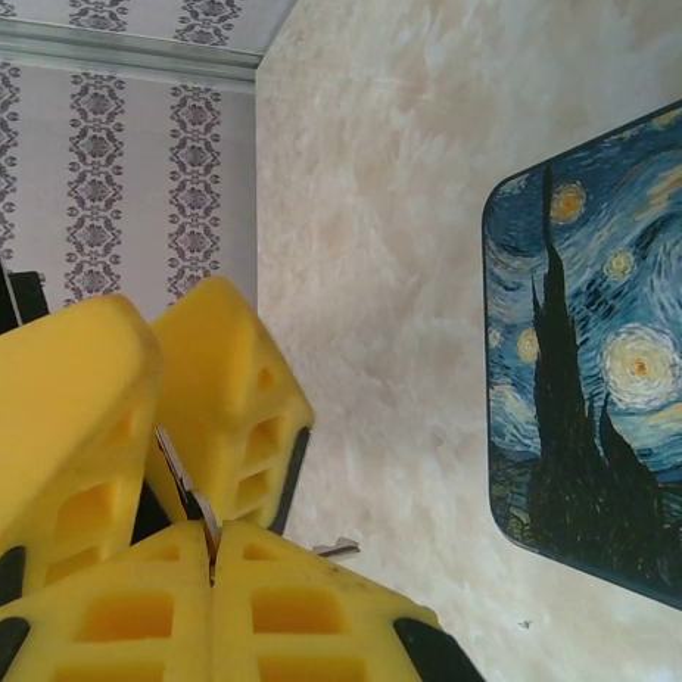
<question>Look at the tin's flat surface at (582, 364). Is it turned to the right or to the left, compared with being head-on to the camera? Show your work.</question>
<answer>Normal (right, down, forward): (-0.90, -0.01, -0.44)
Result: left</answer>
